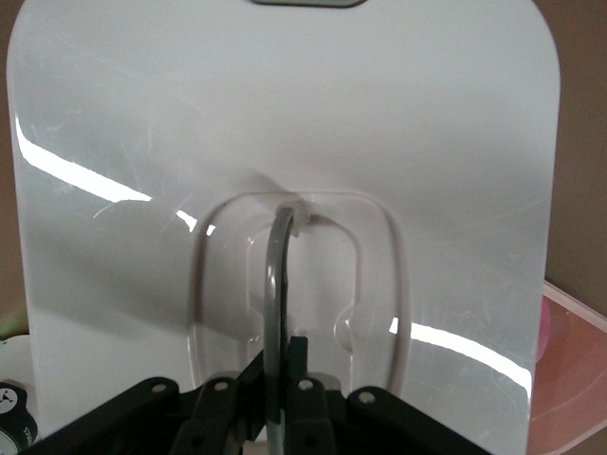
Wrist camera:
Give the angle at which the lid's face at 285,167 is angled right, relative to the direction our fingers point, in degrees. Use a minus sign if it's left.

4

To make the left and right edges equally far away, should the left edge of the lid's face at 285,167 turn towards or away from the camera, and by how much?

turn it away from the camera by 1 deg

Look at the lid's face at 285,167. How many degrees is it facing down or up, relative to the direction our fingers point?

down by 6 deg

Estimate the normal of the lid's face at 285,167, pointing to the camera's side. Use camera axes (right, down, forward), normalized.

(0.06, 0.19, -0.98)

